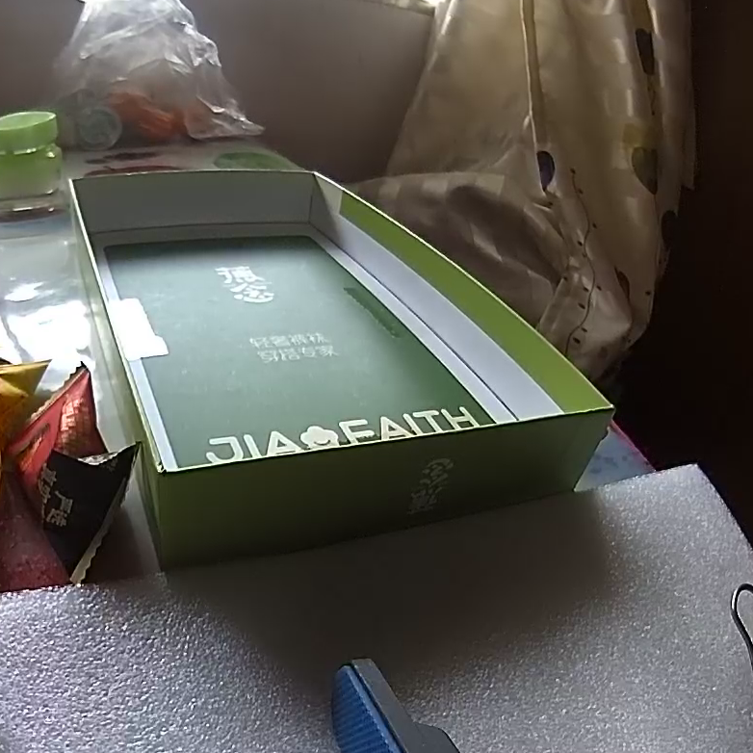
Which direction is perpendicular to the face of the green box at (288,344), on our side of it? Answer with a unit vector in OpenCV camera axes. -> [0.22, -0.82, -0.53]
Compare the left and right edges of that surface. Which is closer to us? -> the left edge
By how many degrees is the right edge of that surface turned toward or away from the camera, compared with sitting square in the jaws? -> toward the camera by 2 deg
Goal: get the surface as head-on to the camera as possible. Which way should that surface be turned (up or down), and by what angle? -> turn it down by 59 deg
